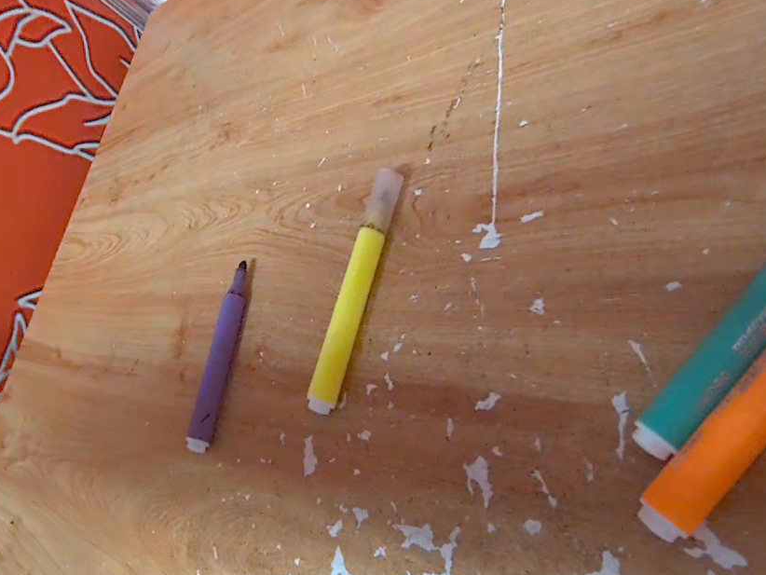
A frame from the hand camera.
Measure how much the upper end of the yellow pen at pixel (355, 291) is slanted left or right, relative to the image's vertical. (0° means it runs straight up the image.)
17° right.
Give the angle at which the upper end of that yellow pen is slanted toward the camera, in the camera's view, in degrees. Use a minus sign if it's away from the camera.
-15
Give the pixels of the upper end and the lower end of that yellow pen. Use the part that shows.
(392, 168) and (318, 413)
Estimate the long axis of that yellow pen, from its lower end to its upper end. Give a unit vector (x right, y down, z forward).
(0.28, -0.92, 0.27)
